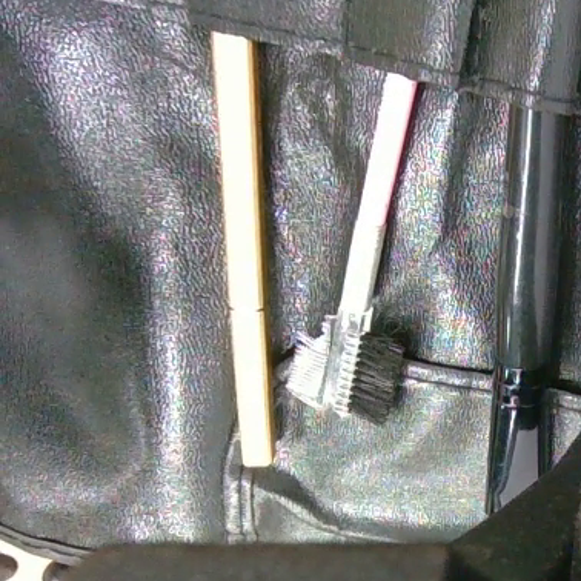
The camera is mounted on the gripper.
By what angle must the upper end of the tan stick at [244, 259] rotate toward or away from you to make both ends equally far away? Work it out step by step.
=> Ends: upper [231, 35]; lower [258, 467]
Axis, lower to upper (right, down, forward): (-0.01, -0.93, -0.37)
Result: Turn it 21 degrees away from me
